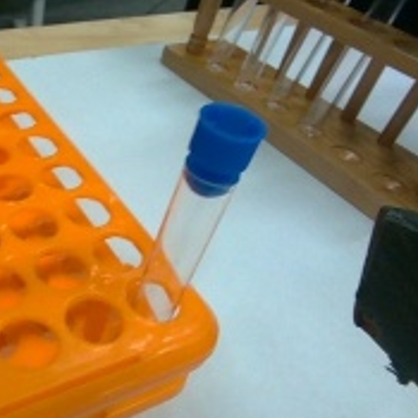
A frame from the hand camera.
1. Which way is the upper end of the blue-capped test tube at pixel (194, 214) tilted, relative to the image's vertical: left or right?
right
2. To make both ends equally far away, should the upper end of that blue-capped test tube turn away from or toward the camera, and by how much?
turn it 41° away from the camera
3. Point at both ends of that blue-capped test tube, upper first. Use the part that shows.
(243, 108) and (146, 316)
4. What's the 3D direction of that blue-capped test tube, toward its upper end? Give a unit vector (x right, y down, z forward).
x=0.34, y=-0.72, z=-0.61
